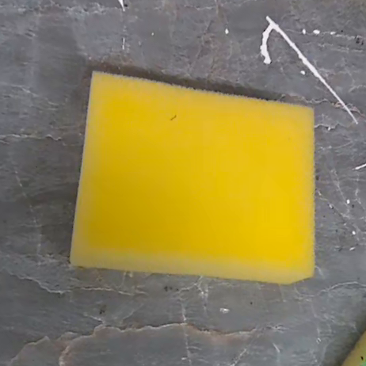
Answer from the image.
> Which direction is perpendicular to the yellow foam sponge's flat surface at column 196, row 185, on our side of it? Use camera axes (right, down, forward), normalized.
[0.23, -0.26, -0.94]
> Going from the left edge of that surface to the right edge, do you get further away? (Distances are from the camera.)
yep
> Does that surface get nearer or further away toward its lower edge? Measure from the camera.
nearer
